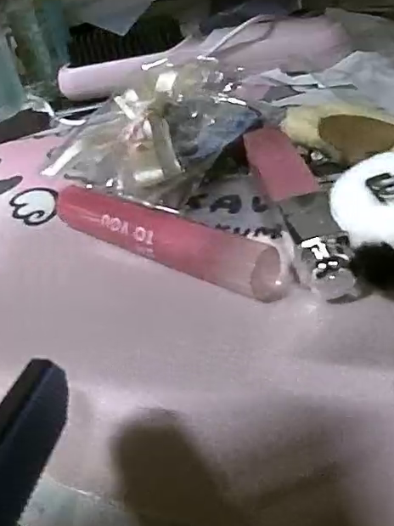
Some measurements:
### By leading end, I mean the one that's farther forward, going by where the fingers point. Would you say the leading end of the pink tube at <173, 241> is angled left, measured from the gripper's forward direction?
yes

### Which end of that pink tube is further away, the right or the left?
left

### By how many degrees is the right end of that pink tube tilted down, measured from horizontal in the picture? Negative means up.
19

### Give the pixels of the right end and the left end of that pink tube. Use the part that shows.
<289, 282> and <57, 200>

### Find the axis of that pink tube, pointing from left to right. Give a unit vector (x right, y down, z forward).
x=0.79, y=0.29, z=-0.54

